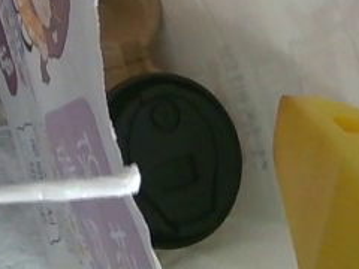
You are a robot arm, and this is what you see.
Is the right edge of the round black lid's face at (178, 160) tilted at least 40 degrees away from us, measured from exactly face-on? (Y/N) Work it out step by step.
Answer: Normal (right, down, forward): (0.41, -0.04, -0.91)
Result: N
